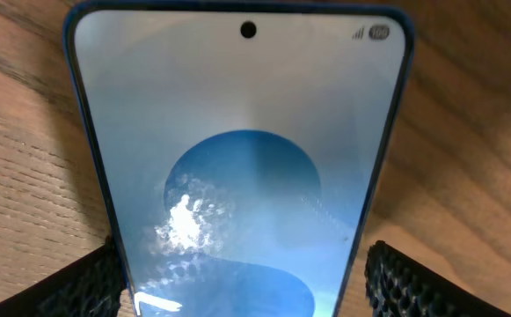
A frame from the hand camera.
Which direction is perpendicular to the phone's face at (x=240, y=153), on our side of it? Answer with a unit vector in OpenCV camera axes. [0.05, 0.42, -0.91]
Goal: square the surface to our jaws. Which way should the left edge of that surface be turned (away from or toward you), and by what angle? Turn it 2 deg away from me
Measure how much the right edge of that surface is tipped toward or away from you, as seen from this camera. 0 deg
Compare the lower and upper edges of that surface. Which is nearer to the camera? Upper
